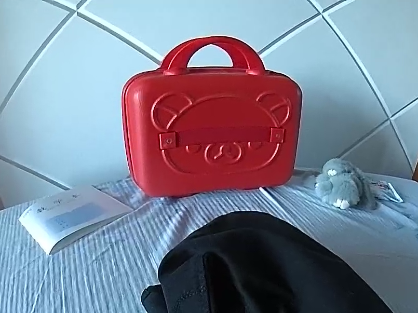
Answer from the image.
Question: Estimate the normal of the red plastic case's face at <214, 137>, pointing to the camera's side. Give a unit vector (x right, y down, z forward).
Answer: (0.25, 0.33, -0.91)

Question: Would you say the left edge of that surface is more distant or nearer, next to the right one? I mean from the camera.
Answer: nearer

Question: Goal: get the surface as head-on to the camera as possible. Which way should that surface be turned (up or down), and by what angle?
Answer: turn it 17 deg up

